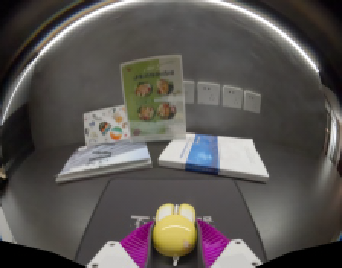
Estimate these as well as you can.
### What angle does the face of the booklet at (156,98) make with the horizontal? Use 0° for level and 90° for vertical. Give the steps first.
Normal (right, down, forward): [-0.05, 0.31, -0.95]
Up: [-0.01, -0.95, -0.30]
Result: 89°.

